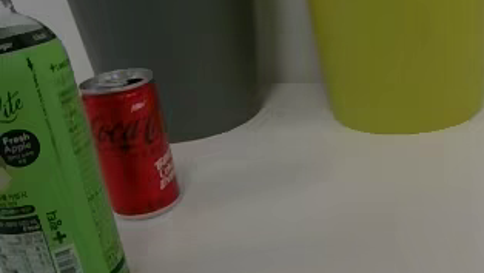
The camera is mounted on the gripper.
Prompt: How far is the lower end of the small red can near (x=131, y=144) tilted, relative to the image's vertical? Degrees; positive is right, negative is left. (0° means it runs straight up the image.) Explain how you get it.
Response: Ends: lower (x=150, y=216); upper (x=112, y=71)
Result: 15

